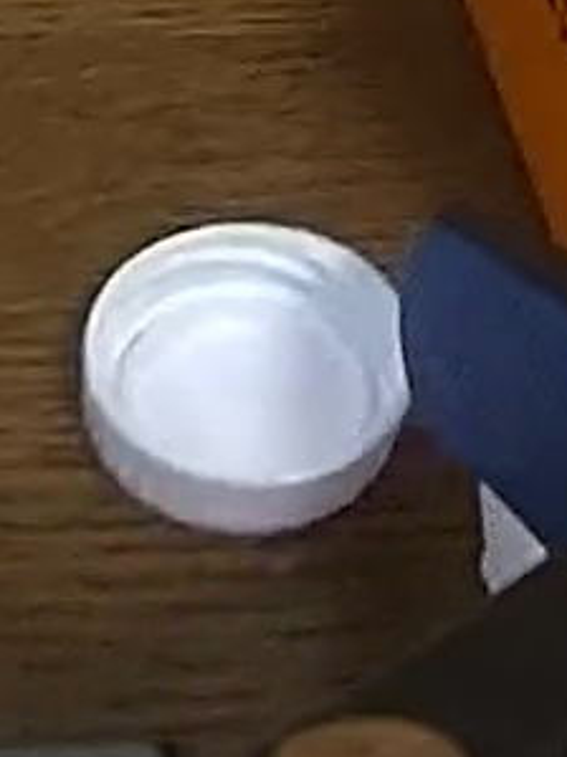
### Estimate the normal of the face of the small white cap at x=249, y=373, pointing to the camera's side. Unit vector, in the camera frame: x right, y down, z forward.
x=0.12, y=-0.60, z=-0.79

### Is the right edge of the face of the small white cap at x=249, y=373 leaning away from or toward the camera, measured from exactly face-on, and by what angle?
Away by 7°.

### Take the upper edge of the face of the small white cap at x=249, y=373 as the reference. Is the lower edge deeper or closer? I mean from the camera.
Closer.

